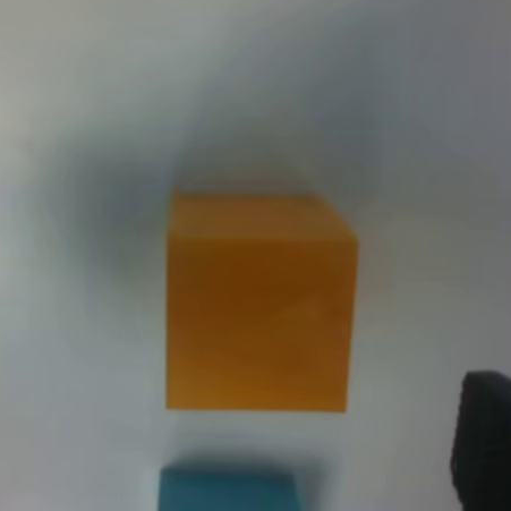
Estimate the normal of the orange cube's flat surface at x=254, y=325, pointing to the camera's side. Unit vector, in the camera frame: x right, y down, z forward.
[0.14, 0.30, -0.94]
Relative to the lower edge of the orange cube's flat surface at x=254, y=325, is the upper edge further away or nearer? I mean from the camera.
nearer
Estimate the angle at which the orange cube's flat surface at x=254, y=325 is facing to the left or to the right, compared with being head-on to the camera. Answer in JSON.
{"direction": "right", "degrees": 8}
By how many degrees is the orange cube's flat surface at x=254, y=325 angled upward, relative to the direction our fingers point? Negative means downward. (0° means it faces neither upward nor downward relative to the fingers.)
7
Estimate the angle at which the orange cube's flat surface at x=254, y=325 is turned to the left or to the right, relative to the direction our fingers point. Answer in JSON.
{"direction": "none", "degrees": 0}
